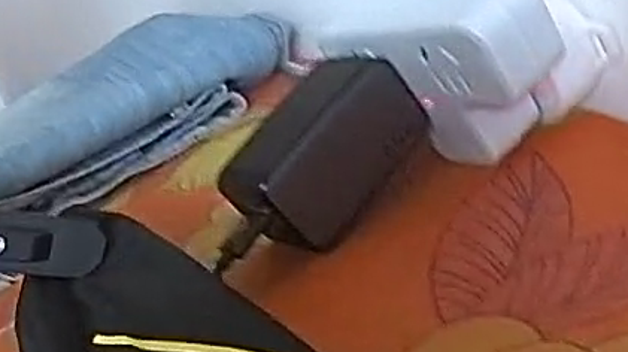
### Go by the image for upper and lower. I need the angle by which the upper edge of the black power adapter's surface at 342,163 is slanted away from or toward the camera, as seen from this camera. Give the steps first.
Normal (right, down, forward): x=0.53, y=0.13, z=-0.84
Result: Toward the camera by 9°.

